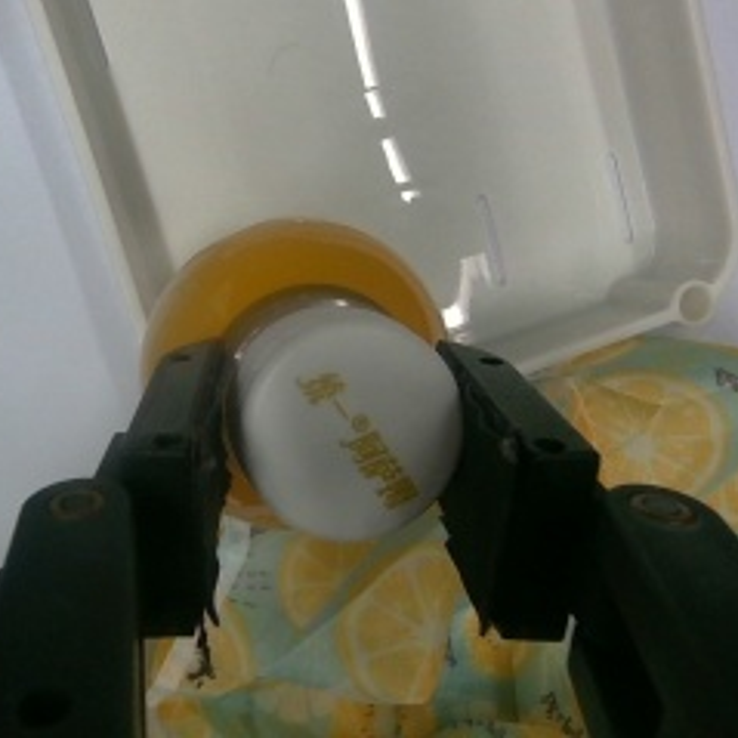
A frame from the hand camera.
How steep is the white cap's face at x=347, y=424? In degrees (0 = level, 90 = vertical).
7 degrees

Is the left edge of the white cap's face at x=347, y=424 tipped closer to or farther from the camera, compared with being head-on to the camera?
closer

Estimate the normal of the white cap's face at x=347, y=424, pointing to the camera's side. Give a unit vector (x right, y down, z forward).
x=0.23, y=0.02, z=-0.97

